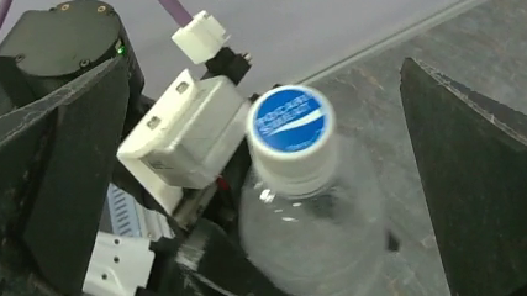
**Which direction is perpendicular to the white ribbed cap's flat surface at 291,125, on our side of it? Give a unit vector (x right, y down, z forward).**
[-0.07, -0.35, -0.94]

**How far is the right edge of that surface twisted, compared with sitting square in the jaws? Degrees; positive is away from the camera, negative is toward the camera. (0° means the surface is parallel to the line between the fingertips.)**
-3

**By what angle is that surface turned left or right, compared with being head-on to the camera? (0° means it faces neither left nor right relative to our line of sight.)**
Left by 1 degree

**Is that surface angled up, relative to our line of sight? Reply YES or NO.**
YES

